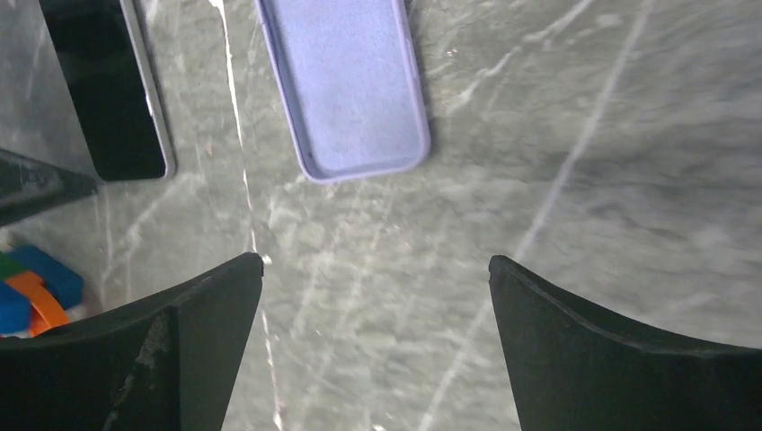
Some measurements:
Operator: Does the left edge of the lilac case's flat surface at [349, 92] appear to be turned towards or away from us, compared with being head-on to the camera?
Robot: away from us
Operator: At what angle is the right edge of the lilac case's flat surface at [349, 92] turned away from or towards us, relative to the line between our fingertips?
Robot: towards us by 19 deg
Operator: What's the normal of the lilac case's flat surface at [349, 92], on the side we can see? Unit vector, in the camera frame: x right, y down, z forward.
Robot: (-0.34, 0.29, -0.89)
